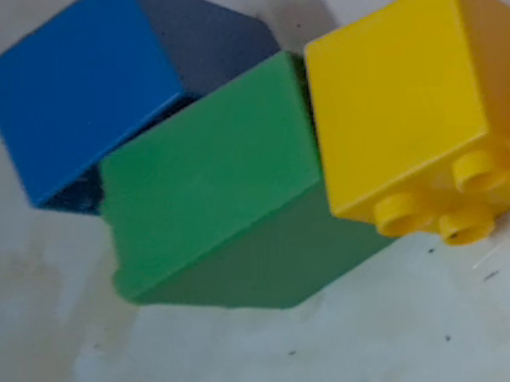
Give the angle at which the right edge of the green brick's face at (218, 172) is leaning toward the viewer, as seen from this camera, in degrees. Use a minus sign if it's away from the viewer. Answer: 48
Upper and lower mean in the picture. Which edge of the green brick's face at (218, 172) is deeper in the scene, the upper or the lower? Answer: The upper edge
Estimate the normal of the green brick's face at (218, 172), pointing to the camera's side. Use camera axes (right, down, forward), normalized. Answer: [-0.71, -0.22, -0.67]
